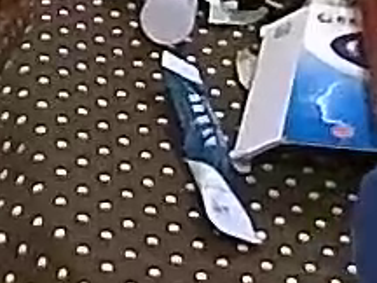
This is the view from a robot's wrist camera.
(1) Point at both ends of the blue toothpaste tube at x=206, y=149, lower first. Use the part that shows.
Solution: x=239, y=249 and x=172, y=49
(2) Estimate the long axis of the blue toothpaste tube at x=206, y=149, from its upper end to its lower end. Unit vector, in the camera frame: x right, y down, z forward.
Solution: (0.24, 0.71, -0.67)
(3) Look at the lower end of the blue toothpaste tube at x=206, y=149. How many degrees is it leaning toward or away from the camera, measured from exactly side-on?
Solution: 42° toward
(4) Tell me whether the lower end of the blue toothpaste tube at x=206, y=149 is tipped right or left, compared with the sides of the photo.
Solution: right
